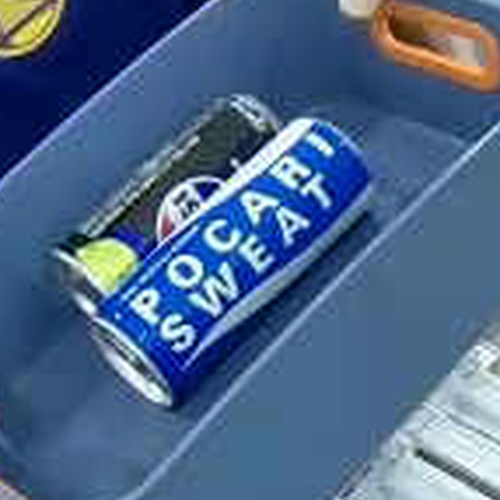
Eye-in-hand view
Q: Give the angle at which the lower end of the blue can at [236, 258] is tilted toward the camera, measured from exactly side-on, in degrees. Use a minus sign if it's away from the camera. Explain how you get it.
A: Ends: lower [126, 380]; upper [350, 140]
Axis, upper to lower (right, down, forward): [-0.66, 0.70, -0.28]
Result: 16
